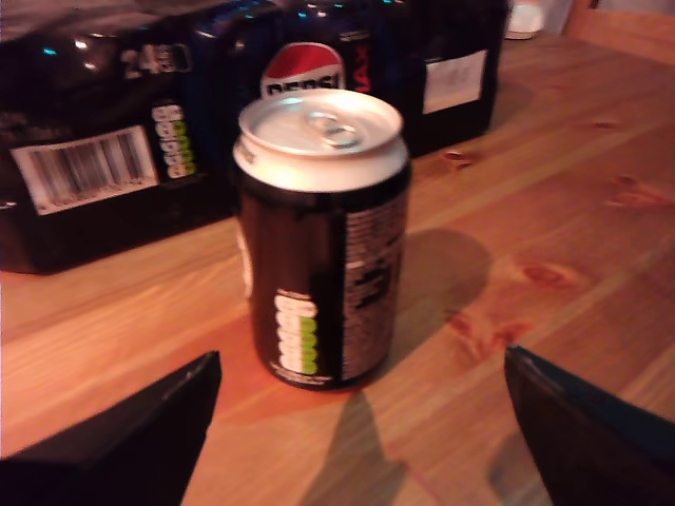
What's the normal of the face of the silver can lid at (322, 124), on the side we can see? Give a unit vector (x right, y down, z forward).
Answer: [0.03, -0.76, -0.65]
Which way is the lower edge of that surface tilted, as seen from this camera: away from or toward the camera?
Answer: toward
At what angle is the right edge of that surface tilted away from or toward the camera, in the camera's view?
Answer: 1° away
